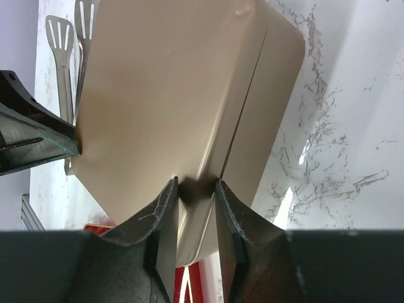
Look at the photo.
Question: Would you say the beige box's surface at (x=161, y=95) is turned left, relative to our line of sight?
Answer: yes

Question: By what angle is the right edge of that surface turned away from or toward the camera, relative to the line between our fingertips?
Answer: toward by 43 degrees

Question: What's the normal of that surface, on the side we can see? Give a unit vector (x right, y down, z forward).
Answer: [-0.67, 0.00, -0.74]

